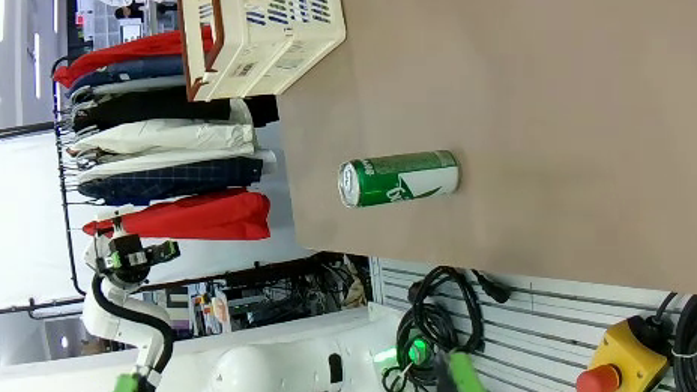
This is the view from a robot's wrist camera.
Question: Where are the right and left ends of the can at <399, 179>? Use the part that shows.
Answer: <459, 169> and <339, 188>

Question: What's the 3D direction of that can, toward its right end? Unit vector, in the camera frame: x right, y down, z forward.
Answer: [0.92, -0.15, 0.37]

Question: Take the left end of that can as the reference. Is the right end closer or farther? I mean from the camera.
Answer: farther

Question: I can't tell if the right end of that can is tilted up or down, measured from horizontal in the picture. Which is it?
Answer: up

